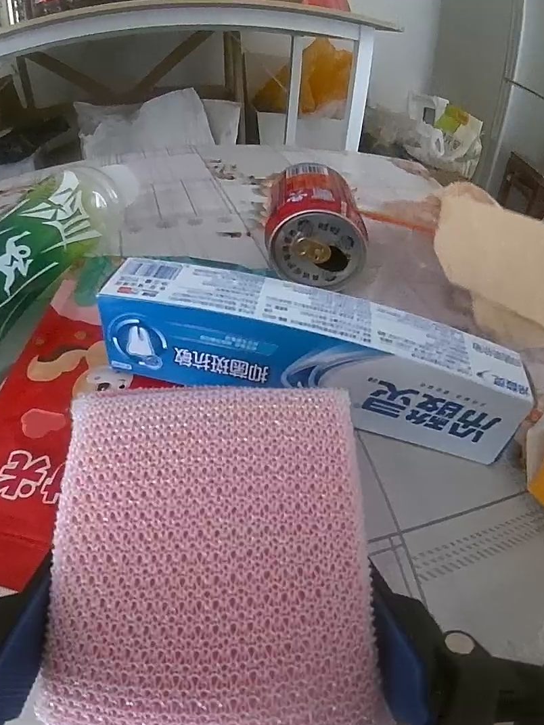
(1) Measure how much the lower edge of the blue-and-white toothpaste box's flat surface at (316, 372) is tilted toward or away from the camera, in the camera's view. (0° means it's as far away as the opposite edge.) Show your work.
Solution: Normal (right, down, forward): [-0.16, 0.61, -0.77]
Result: away from the camera by 39 degrees
